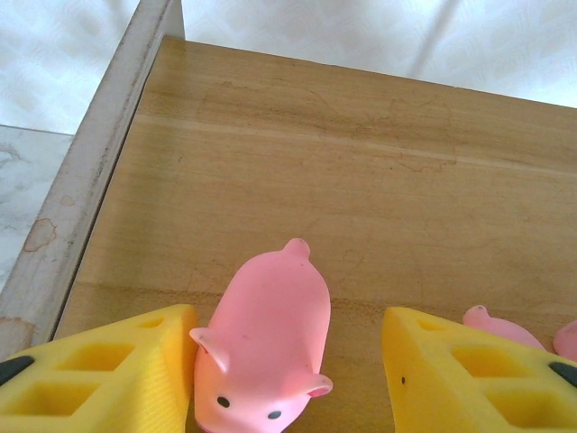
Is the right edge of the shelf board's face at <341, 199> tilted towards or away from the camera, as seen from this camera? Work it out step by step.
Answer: Normal (right, down, forward): (0.17, -0.52, -0.84)
Result: away
